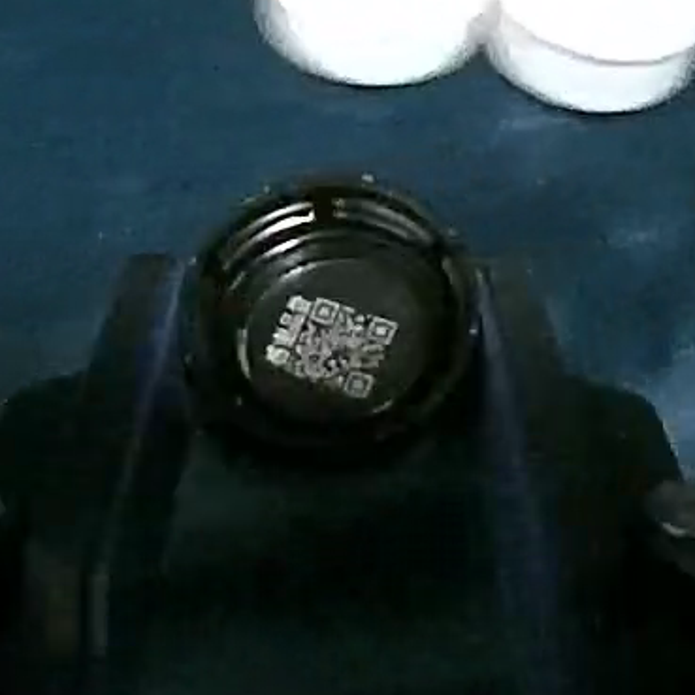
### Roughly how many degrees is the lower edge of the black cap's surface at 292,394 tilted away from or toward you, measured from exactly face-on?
toward me by 20 deg

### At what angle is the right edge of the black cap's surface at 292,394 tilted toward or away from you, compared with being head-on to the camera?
0 deg

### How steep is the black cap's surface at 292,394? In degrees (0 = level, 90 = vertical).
8 deg

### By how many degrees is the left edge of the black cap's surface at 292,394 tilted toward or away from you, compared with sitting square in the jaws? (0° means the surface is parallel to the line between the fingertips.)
toward me by 1 deg

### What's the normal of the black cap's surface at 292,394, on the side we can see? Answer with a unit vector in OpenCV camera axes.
x=0.03, y=-0.38, z=-0.93

